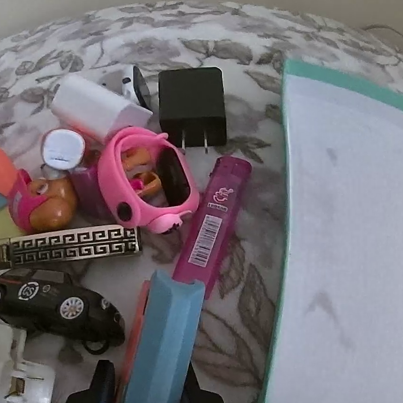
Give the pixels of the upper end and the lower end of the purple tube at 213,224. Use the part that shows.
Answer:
237,157 and 188,291
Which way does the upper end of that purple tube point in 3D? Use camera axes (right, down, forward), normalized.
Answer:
x=0.32, y=-0.79, z=0.52
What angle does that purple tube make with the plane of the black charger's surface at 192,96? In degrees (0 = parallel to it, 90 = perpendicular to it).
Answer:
5 deg
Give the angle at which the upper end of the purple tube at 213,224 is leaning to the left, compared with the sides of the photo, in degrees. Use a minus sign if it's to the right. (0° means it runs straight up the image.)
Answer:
-20
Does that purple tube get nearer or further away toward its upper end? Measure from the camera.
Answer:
further away
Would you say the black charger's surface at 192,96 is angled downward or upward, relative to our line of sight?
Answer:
up
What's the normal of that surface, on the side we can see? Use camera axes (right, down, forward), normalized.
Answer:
x=-0.04, y=-0.47, z=-0.88
